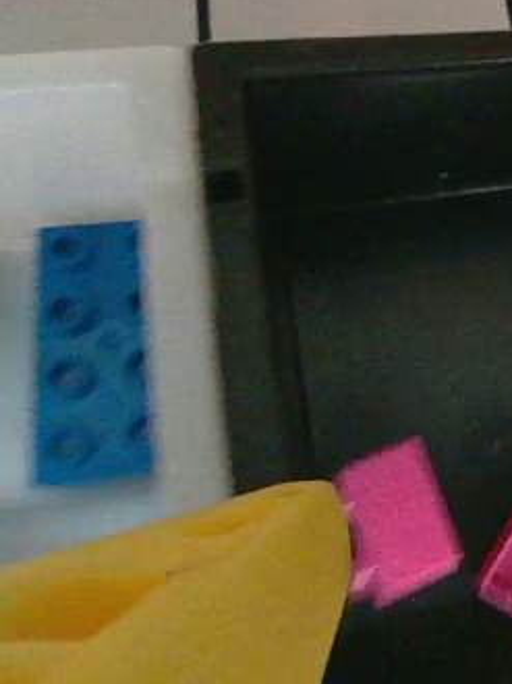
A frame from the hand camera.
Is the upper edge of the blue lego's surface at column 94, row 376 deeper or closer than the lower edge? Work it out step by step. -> Normal (right, down, forward): (-0.15, -0.23, -0.96)
Result: Deeper
